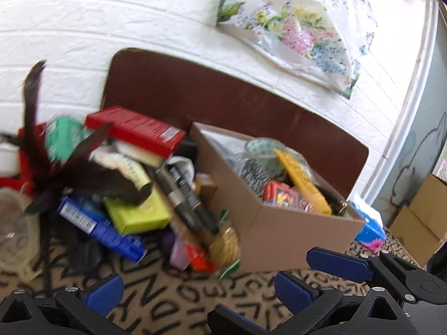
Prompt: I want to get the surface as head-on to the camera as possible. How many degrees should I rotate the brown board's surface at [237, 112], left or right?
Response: turn it left by 26°

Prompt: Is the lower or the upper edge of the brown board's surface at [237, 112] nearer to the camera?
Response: upper

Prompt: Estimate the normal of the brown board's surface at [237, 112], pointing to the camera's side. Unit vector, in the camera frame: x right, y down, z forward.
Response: (0.38, 0.41, -0.83)

